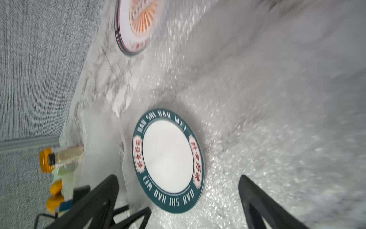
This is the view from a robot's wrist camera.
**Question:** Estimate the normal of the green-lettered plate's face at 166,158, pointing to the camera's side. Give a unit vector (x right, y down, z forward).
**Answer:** [-0.57, 0.05, -0.82]

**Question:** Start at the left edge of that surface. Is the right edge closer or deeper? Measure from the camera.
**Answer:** closer

